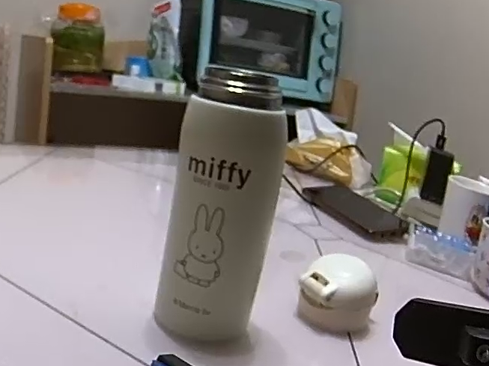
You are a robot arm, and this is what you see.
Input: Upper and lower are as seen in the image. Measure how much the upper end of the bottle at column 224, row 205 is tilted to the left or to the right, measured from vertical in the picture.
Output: 10° to the right
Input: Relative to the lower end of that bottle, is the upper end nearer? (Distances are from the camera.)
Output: yes
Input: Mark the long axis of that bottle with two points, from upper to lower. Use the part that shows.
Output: column 244, row 70 and column 195, row 339
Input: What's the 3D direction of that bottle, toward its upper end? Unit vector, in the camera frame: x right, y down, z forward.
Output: x=0.19, y=-0.96, z=-0.20
